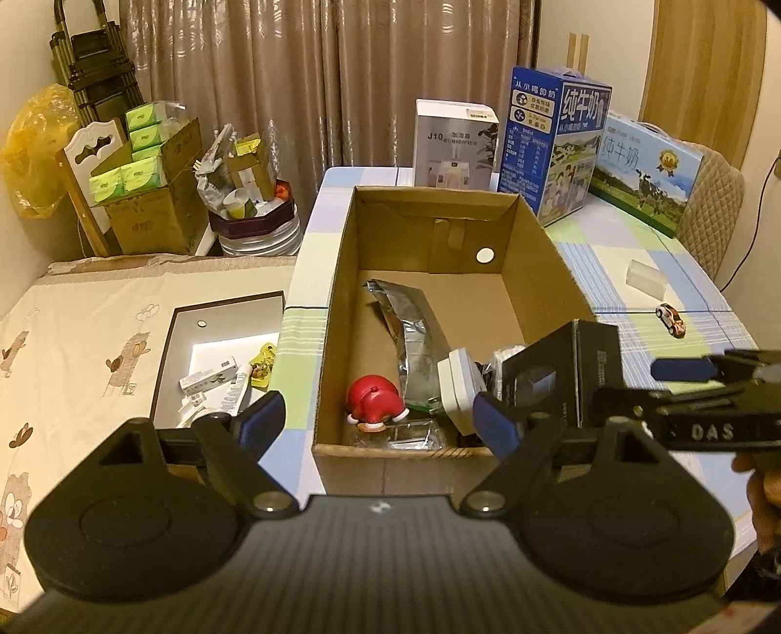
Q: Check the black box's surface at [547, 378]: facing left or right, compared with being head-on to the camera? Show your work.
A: Normal (right, down, forward): x=-0.95, y=-0.24, z=-0.21
Result: Left.
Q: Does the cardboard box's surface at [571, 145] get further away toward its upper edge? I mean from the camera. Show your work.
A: Normal (right, down, forward): x=0.60, y=0.57, z=-0.56
Result: No.
